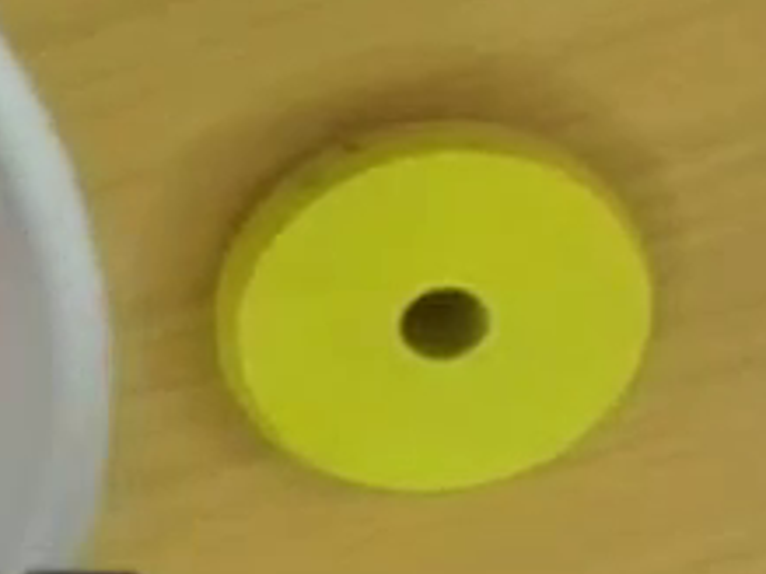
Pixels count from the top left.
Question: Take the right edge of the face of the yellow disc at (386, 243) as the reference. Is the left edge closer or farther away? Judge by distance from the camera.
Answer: closer

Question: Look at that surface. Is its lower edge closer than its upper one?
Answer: nope

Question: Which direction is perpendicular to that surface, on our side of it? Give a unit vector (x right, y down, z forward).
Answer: x=0.16, y=0.32, z=-0.93

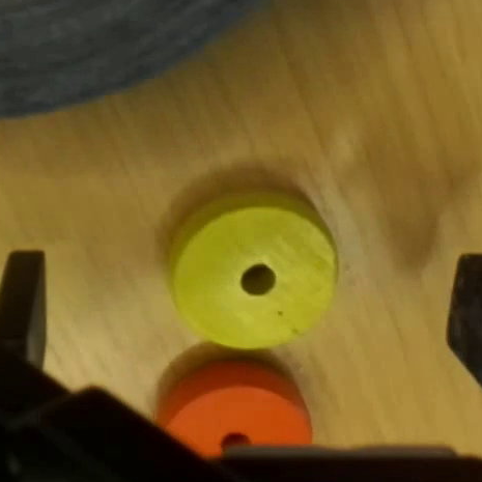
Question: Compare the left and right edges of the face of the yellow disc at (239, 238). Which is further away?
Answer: right

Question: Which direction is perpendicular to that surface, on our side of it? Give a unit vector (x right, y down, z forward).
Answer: x=0.16, y=0.43, z=-0.89

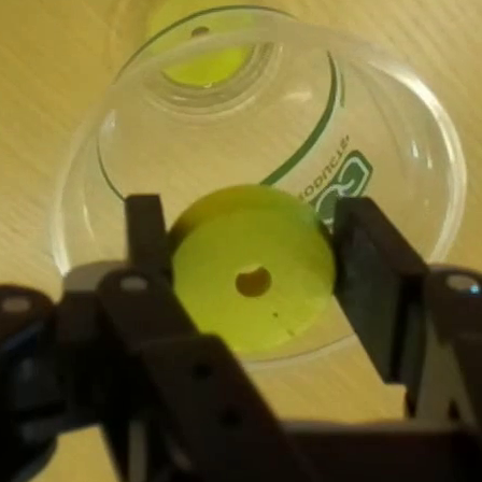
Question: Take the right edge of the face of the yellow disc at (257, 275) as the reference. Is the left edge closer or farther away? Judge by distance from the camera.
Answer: closer

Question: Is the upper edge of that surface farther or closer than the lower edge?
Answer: closer

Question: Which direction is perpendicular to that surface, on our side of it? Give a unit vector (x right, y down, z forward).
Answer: x=0.22, y=0.39, z=-0.89

